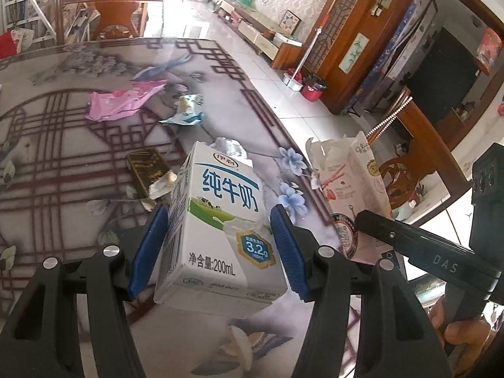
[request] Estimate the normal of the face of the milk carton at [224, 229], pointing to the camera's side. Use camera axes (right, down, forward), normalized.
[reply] (0.54, -0.65, -0.53)
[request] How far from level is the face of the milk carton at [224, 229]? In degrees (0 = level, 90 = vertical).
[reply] 20 degrees
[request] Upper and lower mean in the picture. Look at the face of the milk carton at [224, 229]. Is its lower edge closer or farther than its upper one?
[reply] closer
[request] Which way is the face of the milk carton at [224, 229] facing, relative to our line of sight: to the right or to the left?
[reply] right
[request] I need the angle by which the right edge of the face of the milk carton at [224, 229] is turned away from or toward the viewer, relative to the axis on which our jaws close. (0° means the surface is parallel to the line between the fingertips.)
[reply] 27 degrees away
